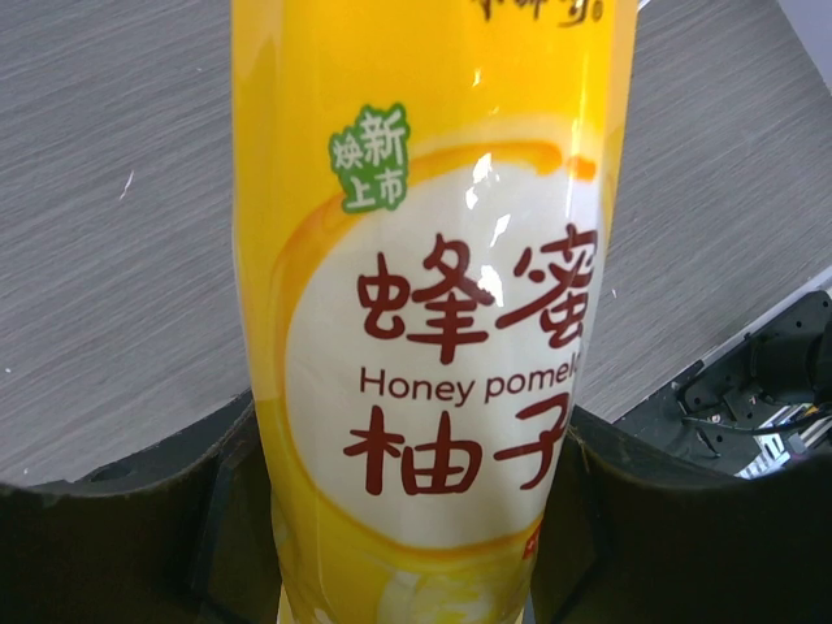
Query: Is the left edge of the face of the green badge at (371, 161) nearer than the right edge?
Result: nope
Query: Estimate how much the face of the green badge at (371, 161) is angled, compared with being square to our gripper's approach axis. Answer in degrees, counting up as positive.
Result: 35
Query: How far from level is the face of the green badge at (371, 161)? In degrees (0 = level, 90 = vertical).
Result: 31°
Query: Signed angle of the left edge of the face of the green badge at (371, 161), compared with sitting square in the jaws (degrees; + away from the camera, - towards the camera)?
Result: 11
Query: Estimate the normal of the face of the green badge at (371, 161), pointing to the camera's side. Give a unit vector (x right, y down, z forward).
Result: [-0.18, 0.26, -0.95]
